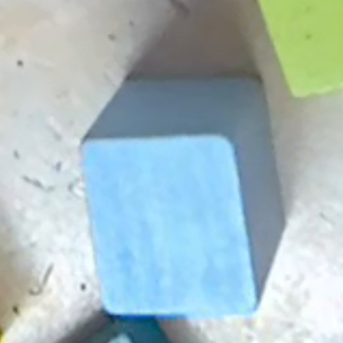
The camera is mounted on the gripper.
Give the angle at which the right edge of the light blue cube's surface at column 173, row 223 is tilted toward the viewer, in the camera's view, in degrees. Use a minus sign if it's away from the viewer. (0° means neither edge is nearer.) 16
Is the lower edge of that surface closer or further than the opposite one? further
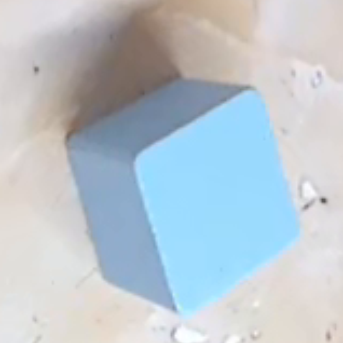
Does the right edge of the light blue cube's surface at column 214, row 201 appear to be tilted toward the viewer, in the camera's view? no
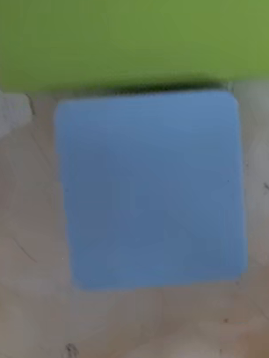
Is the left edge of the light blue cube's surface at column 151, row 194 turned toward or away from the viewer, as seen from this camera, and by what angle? away by 8 deg
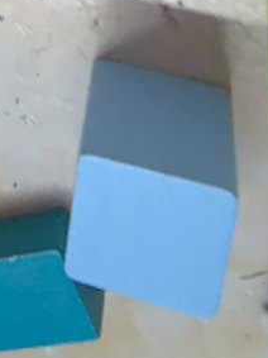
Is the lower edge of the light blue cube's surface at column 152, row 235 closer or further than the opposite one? further
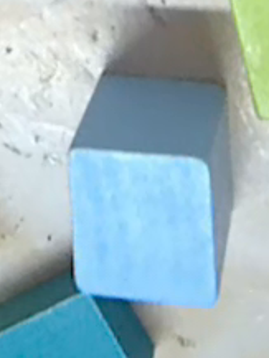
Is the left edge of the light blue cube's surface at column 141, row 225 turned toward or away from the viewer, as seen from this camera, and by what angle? away by 14 deg
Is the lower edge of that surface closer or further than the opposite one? further
